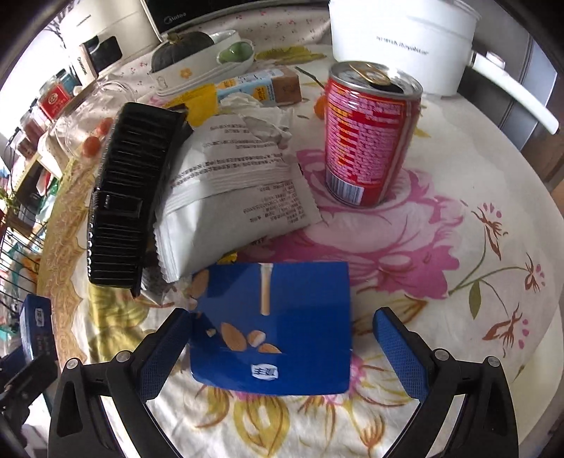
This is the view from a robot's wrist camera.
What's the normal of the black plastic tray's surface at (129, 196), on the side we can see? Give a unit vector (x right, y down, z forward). [0.49, 0.31, -0.81]
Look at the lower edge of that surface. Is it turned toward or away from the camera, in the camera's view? Away
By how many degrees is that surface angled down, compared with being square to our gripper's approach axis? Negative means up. 11
